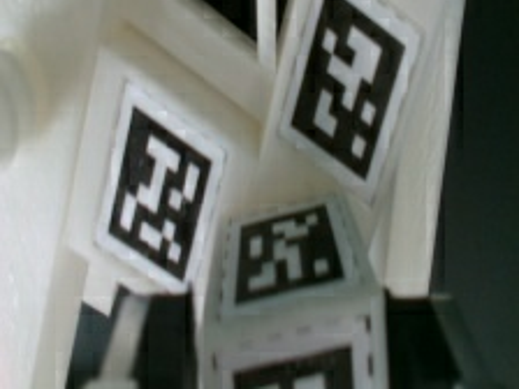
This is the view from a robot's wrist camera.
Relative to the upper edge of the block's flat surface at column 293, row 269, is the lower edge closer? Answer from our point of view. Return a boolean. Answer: true
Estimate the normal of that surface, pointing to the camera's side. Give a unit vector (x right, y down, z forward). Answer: [-0.15, -0.93, -0.33]
